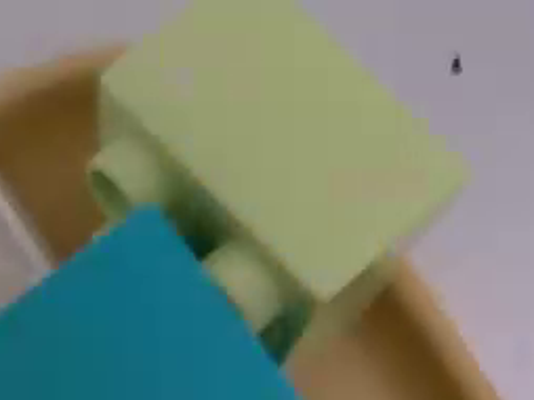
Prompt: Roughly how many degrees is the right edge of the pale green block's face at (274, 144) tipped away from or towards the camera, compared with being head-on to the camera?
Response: 0°

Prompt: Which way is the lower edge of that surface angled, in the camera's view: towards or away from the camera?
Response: towards

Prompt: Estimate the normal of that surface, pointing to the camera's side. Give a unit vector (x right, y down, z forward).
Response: x=-0.01, y=-0.23, z=-0.97

